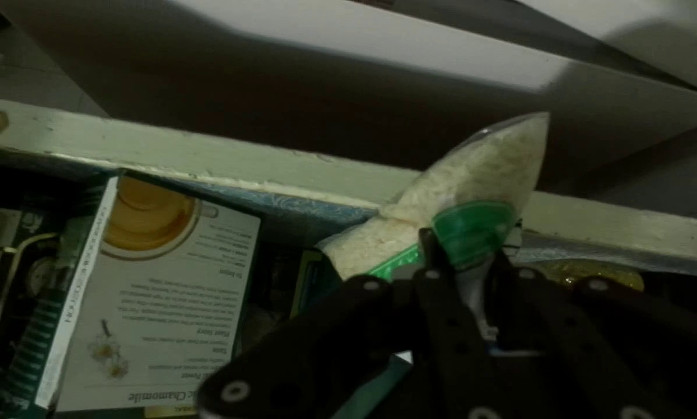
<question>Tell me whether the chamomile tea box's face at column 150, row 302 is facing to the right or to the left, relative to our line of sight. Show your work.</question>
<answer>Normal (right, down, forward): (0.69, -0.09, -0.72)
Result: right</answer>
